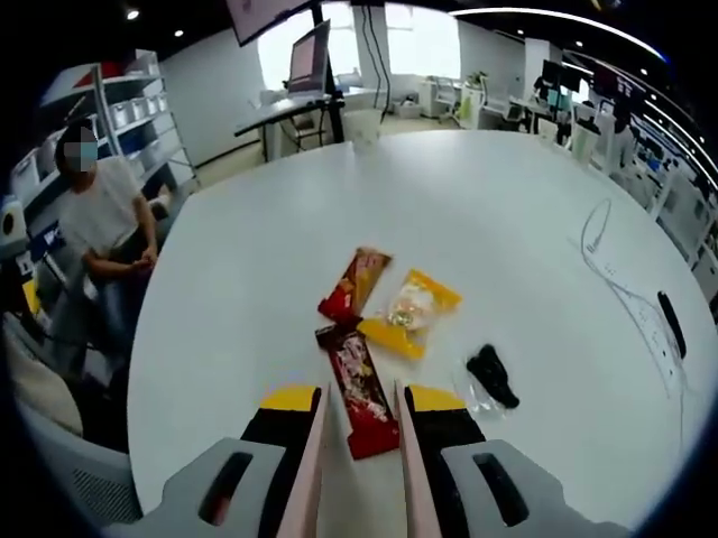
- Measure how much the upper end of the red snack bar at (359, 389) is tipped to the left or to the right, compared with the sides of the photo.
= 19 degrees left
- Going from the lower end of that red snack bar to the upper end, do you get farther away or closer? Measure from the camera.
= Farther away
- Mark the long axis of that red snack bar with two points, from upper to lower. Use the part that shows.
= (338, 324) and (382, 453)
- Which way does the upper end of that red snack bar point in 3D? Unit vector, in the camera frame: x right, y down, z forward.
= x=-0.30, y=-0.71, z=0.64
